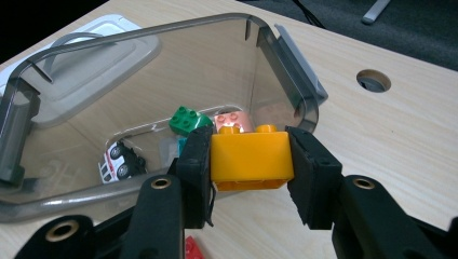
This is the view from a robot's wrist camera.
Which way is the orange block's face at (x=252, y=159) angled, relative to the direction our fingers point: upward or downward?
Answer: upward
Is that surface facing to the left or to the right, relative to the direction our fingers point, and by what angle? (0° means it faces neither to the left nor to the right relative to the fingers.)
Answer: to the left by 2 deg
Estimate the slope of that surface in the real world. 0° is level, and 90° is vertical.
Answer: 10 deg
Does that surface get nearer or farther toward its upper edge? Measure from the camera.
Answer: farther
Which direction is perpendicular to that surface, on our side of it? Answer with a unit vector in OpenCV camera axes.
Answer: [-0.01, -0.39, -0.92]
